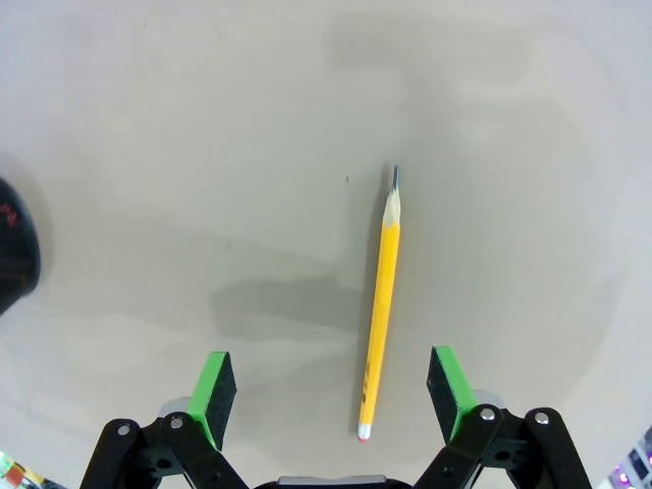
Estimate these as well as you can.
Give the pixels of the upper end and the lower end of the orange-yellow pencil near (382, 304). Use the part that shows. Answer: (396, 166) and (361, 441)
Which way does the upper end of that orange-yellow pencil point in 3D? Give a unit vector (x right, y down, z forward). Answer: [0.04, -0.93, -0.37]
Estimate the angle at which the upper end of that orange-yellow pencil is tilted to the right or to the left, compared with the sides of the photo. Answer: 7 deg to the right.
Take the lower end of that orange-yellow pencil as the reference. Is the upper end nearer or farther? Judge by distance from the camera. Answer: Nearer.
